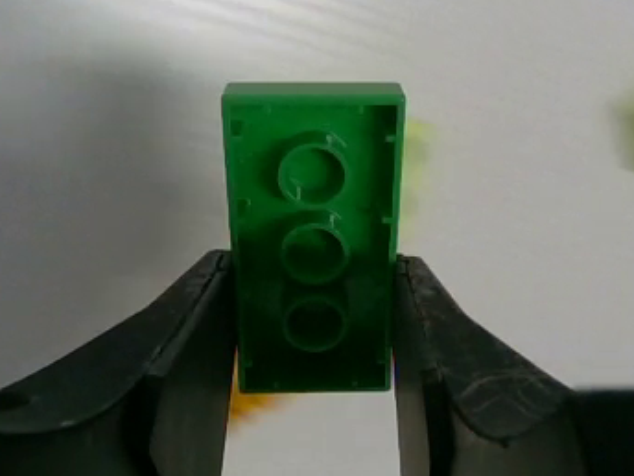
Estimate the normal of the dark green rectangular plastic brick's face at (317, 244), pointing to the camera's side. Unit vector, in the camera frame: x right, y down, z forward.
(0.06, 0.46, -0.89)
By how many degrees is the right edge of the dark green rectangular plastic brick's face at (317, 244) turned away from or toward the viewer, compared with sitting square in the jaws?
away by 6°
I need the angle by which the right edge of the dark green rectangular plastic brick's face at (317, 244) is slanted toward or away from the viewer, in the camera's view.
away by 4°
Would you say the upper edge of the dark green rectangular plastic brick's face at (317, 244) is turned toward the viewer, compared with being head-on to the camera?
yes
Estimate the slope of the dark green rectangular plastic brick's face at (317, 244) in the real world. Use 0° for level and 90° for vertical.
19°
